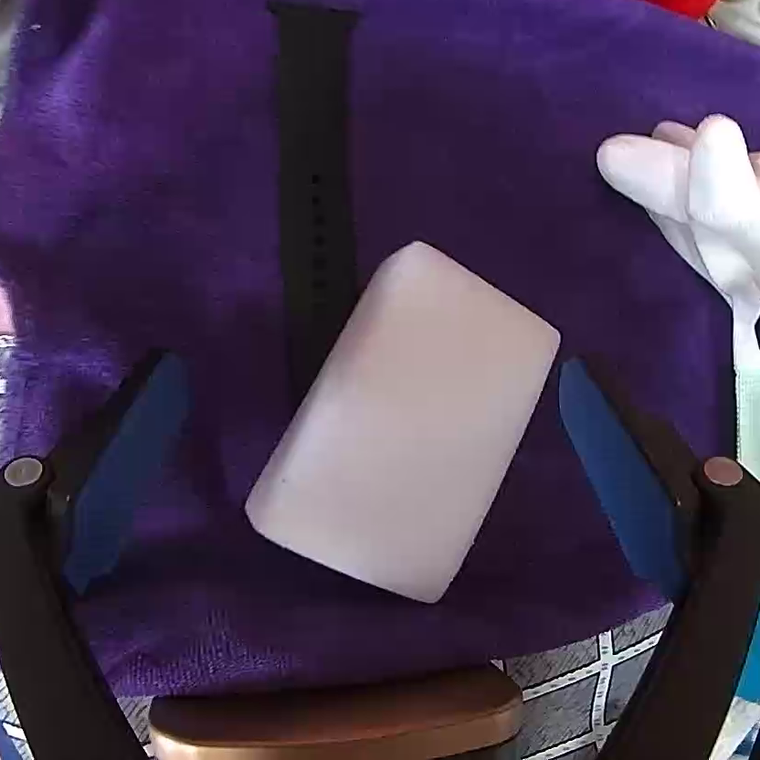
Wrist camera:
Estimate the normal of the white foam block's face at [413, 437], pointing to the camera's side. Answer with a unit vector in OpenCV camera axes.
x=0.32, y=-0.05, z=-0.94
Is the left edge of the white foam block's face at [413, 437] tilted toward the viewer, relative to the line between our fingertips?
Yes
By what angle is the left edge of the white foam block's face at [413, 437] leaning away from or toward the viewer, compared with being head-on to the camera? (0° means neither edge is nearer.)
22° toward the viewer
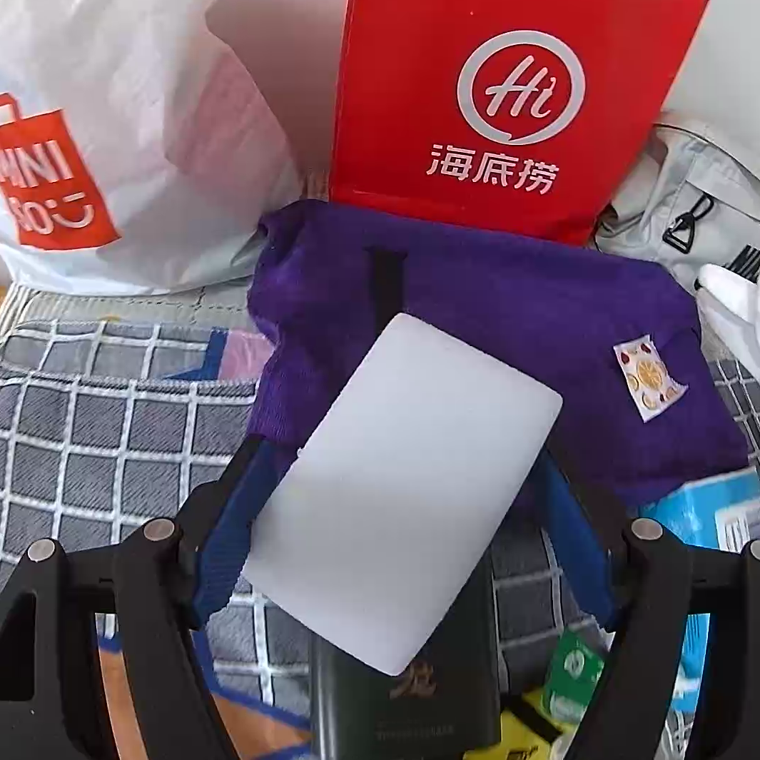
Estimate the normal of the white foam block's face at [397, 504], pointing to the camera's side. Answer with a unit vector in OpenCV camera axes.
x=-0.03, y=-0.29, z=-0.96
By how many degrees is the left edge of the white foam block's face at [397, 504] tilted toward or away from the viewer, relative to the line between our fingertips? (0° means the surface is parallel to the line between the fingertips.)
0°
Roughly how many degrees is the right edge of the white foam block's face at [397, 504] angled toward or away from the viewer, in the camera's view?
0°
